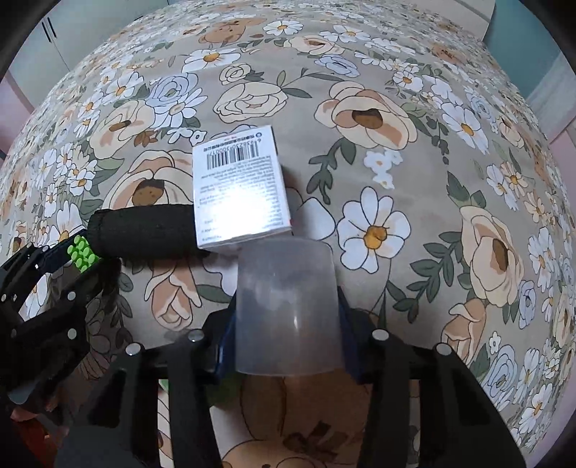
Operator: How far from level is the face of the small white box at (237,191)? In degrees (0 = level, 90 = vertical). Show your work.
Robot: Normal (right, down, forward): x=-0.07, y=-0.19, z=-0.98
Up: x=0.01, y=-0.32, z=-0.95
Result: 9°.
